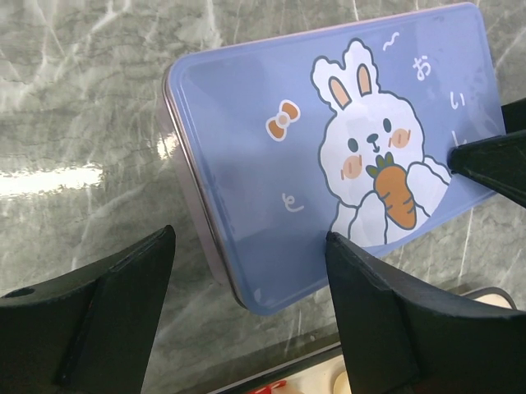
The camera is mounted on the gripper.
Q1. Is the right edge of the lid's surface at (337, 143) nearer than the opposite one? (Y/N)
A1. N

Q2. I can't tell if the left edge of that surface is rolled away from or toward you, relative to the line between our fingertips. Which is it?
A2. Toward.

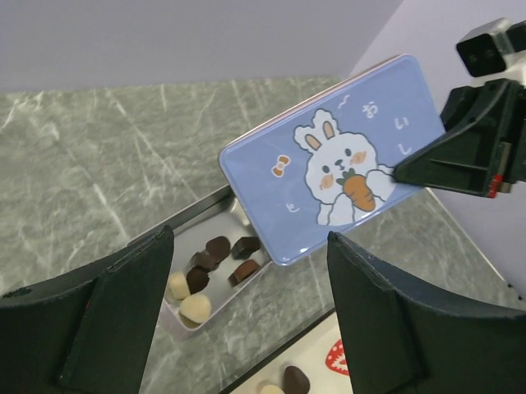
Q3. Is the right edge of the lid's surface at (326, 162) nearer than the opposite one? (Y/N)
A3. N

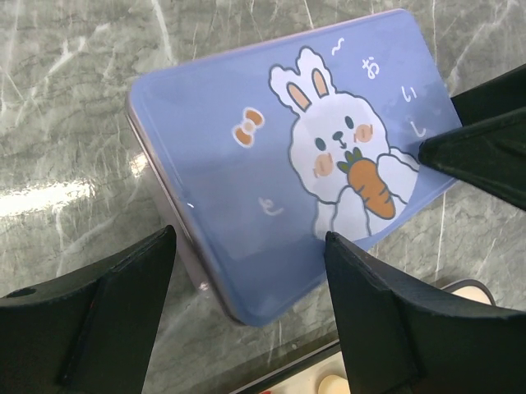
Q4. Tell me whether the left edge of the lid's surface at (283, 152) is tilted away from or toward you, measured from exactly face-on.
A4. Toward.

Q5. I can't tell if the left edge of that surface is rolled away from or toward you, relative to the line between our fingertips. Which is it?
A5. Toward.

